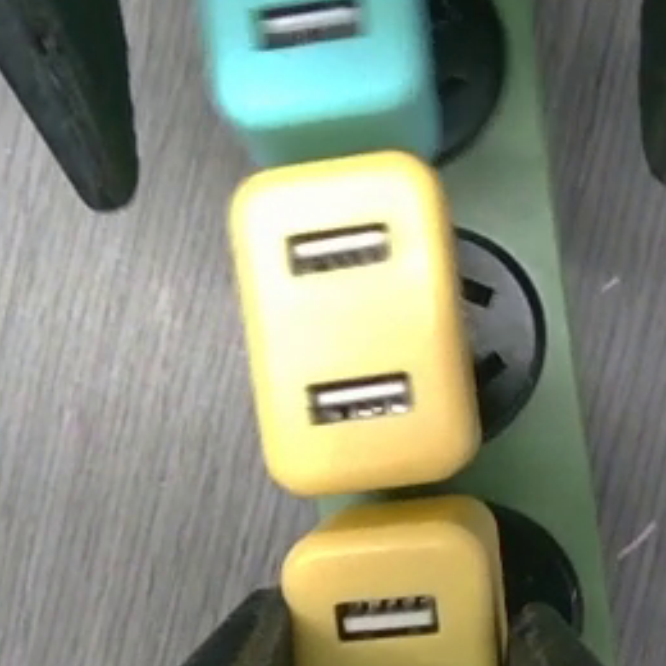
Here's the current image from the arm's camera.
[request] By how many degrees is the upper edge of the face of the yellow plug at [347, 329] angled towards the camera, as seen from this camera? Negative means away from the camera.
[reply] -5
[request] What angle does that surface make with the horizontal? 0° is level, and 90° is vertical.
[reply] 2°.
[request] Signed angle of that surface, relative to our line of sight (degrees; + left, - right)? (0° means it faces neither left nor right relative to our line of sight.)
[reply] 4
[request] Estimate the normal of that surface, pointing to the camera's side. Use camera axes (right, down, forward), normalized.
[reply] x=-0.09, y=-0.08, z=-0.99
